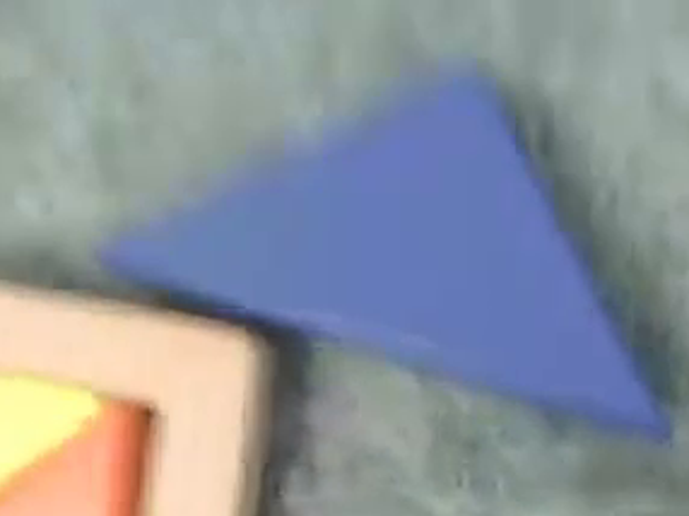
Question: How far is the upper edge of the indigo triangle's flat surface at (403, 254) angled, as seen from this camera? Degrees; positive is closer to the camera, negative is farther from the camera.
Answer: -10

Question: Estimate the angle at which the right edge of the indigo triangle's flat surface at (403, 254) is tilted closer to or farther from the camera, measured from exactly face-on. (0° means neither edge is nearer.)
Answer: 7° closer

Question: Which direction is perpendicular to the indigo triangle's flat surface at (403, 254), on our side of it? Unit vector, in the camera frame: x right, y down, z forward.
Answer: (-0.18, -0.16, -0.97)

